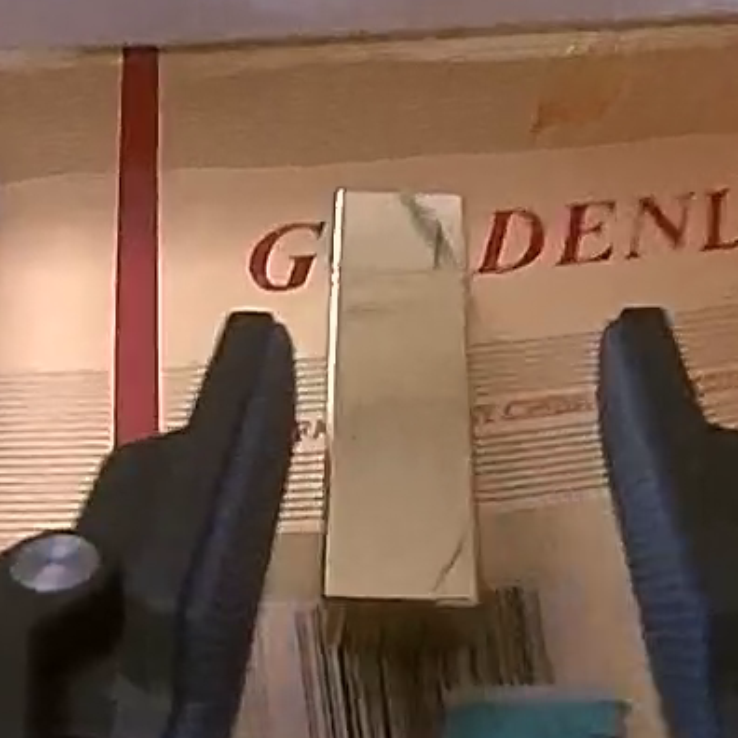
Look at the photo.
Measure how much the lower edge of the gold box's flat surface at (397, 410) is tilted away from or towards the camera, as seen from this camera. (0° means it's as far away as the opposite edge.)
Towards by 29°.

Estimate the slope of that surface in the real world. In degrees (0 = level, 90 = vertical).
8°.

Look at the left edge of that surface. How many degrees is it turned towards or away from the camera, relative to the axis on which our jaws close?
Towards by 1°.

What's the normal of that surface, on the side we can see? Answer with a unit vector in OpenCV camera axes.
x=-0.03, y=-0.52, z=-0.85

